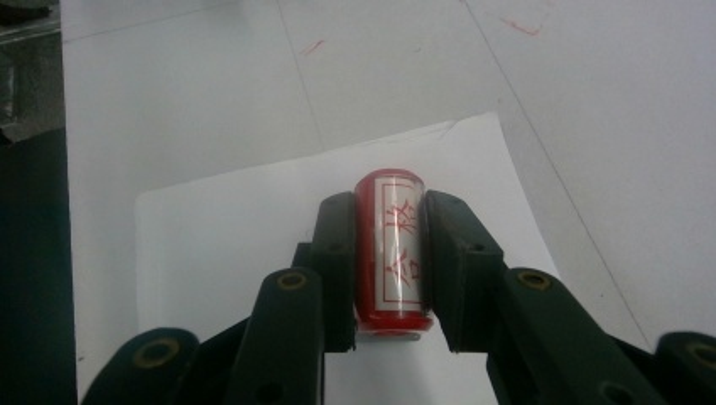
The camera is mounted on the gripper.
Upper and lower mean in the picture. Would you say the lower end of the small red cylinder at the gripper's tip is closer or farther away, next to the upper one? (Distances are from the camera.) closer
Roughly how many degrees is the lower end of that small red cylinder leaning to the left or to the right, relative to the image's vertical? right by 1°
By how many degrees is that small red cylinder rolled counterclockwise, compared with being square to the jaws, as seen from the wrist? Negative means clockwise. 0
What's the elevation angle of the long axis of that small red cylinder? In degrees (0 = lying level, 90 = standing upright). 3°
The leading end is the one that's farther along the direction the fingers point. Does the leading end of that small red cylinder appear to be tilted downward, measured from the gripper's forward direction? no
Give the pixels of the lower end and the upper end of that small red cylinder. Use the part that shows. (391, 335) and (387, 169)
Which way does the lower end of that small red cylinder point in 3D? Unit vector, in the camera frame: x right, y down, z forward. x=-0.01, y=0.92, z=-0.39
